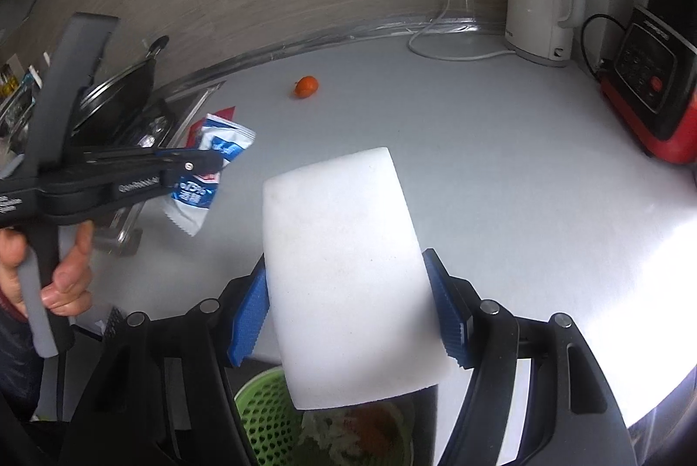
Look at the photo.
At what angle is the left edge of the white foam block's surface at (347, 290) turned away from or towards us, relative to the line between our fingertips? 8° away from us
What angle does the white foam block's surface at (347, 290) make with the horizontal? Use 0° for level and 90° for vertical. 11°
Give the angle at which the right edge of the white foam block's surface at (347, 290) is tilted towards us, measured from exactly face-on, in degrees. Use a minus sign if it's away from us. 8
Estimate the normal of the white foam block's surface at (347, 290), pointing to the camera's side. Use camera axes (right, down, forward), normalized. [-0.13, -0.33, -0.94]
